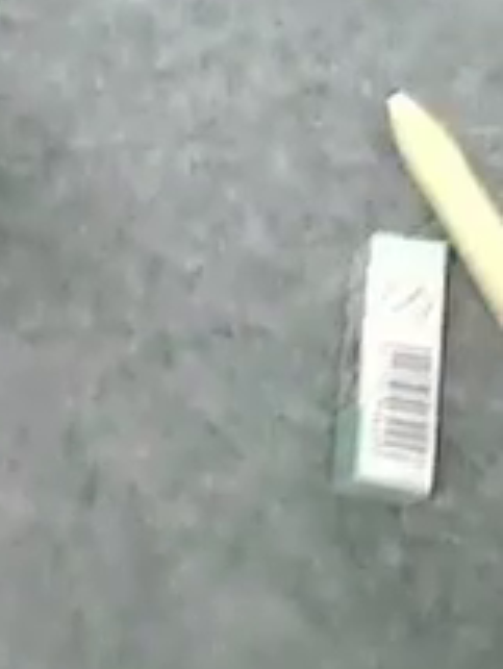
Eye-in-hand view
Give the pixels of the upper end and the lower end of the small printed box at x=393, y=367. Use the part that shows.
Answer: x=406, y=236 and x=380, y=497
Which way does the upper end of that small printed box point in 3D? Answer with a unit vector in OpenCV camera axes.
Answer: x=0.11, y=-0.92, z=0.37
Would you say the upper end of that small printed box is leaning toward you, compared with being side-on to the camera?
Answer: No
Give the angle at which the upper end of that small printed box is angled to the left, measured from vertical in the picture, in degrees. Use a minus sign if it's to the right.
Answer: -6
